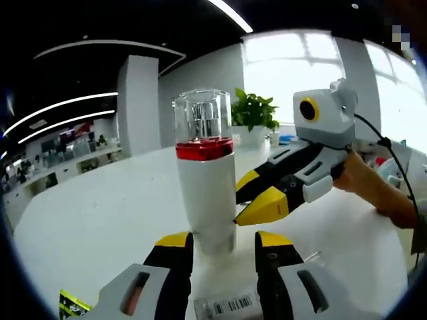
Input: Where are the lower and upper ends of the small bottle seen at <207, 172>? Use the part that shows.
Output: <216, 256> and <200, 89>
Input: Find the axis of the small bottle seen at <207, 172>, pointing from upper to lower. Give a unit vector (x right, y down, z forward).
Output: x=0.08, y=0.98, z=0.19
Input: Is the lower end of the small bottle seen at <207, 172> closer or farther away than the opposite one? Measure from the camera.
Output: Farther away
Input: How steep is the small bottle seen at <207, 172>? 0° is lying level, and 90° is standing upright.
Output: 87 degrees
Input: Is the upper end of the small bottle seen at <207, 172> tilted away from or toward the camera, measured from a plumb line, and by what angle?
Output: 3 degrees away from the camera
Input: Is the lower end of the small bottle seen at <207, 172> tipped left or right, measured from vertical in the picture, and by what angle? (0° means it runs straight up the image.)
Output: 5 degrees right
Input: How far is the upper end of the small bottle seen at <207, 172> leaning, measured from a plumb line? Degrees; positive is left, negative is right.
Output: 0
